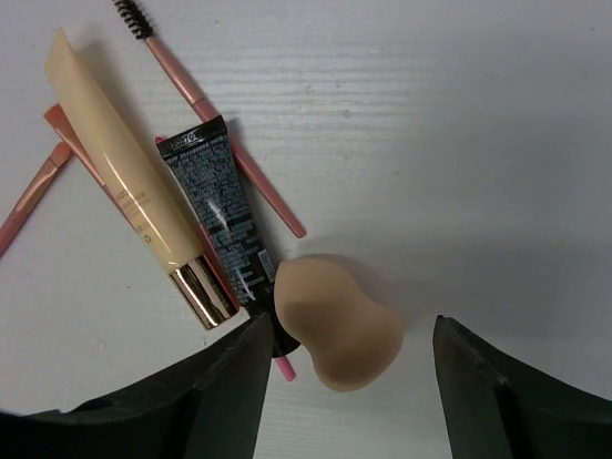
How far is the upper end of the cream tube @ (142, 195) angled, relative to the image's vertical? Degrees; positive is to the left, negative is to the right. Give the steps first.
Ends: upper (42, 35); lower (222, 321)
Result: 32
